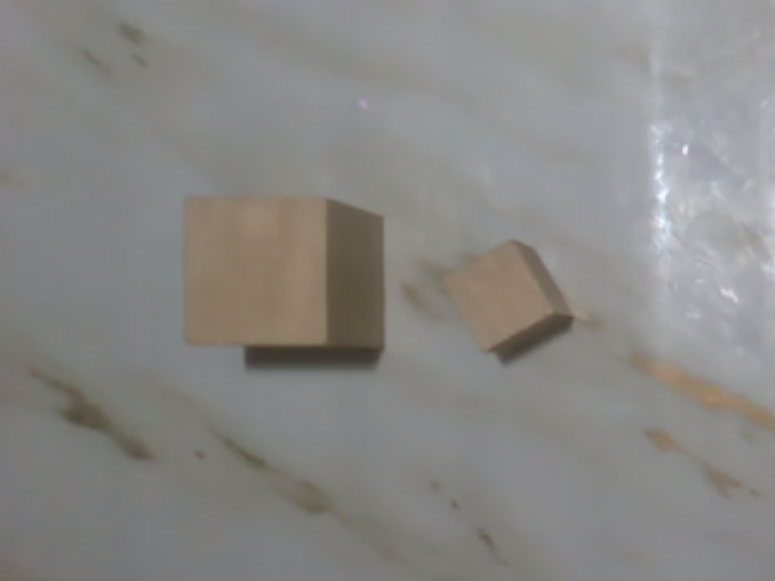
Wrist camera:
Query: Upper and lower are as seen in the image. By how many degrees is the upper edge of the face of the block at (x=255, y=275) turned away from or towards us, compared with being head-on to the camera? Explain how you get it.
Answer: Normal (right, down, forward): (-0.37, -0.06, -0.93)
Result: away by 5°
